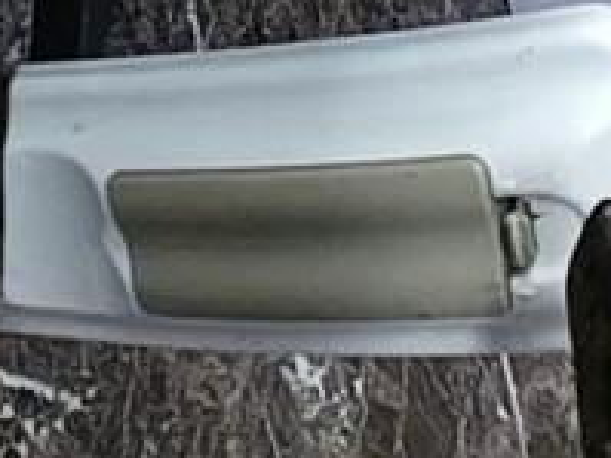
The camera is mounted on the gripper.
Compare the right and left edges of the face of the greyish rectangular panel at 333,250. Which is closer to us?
Right.
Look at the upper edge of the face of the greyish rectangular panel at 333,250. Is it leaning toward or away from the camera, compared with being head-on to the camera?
Toward.
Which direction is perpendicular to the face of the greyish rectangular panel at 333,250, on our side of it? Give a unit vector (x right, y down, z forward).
(-0.38, 0.41, -0.83)
